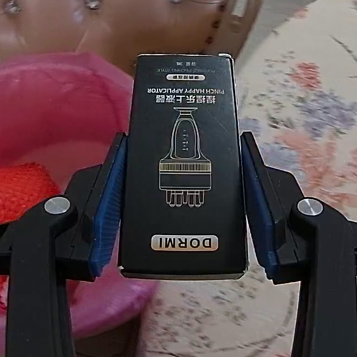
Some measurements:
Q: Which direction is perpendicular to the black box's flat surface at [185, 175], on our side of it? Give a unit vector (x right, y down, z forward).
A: [-0.01, -0.34, -0.94]
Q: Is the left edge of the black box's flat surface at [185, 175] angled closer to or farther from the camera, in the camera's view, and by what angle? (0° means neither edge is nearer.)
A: 0°
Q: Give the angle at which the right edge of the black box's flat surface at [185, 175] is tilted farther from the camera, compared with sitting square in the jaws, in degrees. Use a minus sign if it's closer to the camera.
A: 0
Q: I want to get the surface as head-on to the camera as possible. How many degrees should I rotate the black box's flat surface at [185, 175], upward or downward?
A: turn it down by 21°
